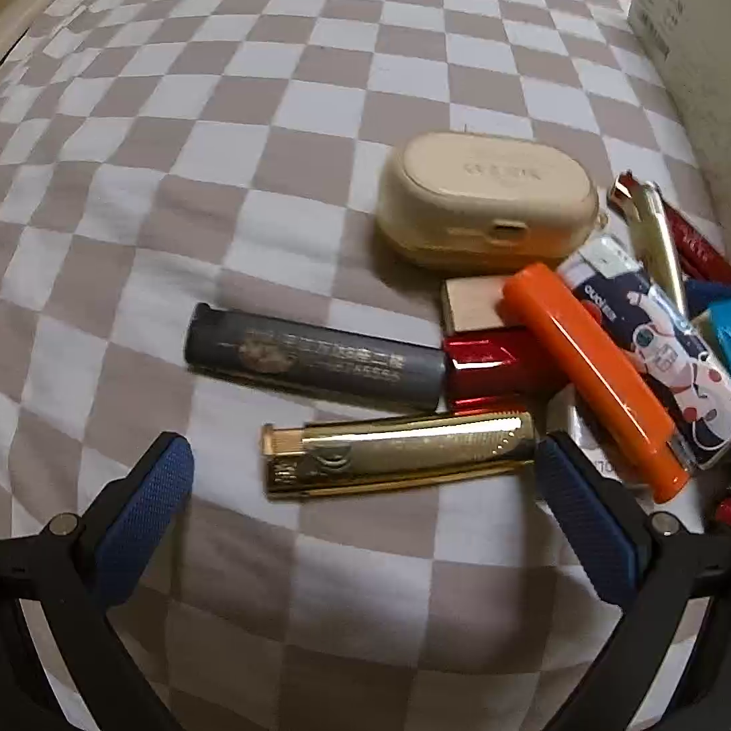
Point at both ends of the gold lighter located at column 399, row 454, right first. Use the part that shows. column 535, row 433 and column 262, row 465
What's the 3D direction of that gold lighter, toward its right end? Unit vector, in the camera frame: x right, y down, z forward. (0.99, -0.10, 0.02)
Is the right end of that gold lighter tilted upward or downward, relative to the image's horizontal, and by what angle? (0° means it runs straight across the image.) 7 deg upward
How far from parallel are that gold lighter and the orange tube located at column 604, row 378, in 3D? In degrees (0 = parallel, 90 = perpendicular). 67 deg
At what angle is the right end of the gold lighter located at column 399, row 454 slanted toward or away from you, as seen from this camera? 5 deg away from me
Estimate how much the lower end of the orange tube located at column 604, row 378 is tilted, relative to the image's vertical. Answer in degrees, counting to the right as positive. 36
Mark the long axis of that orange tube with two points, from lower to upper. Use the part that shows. column 679, row 492 and column 518, row 270
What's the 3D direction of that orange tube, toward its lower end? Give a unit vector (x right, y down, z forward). (0.48, 0.80, -0.36)
